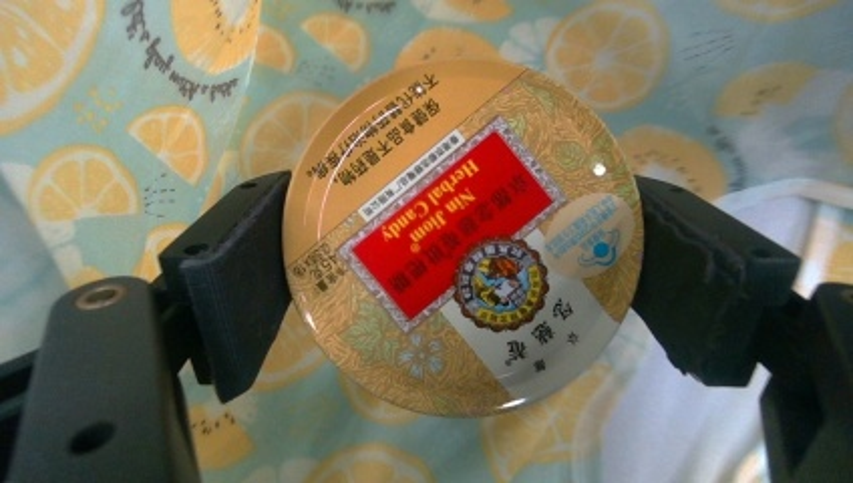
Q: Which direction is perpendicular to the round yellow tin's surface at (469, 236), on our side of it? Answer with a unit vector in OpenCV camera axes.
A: (0.00, -0.01, -1.00)
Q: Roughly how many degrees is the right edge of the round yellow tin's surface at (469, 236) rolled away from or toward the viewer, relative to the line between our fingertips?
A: 0°
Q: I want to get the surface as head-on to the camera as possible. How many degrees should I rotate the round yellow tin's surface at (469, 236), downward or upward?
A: turn it 1° downward
